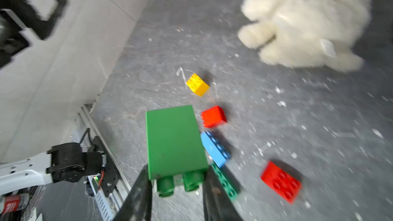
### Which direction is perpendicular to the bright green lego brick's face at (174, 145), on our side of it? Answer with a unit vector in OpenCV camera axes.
[0.09, -0.49, -0.87]

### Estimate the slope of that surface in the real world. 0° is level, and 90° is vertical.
37 deg

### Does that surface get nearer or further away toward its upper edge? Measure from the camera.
further away

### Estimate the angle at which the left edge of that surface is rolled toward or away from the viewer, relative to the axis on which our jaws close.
0 deg

